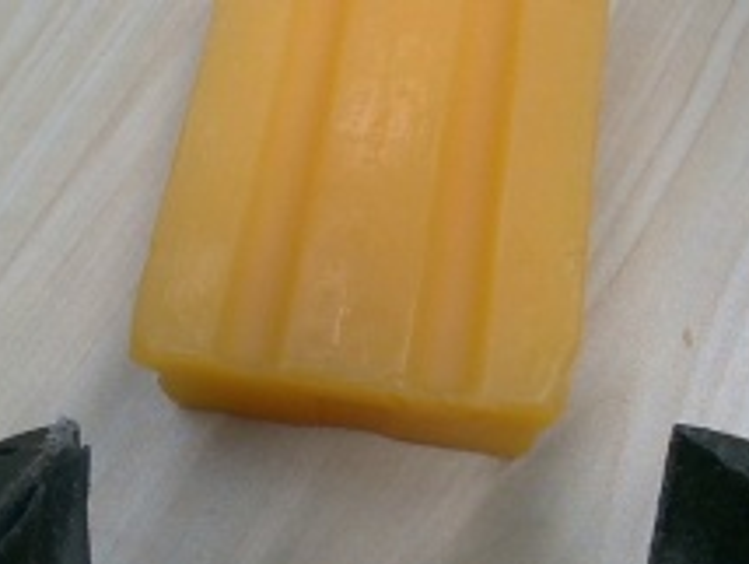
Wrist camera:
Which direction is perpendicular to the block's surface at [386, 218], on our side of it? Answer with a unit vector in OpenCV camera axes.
x=0.01, y=-0.41, z=-0.91
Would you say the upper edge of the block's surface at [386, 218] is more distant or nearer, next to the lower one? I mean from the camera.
More distant.
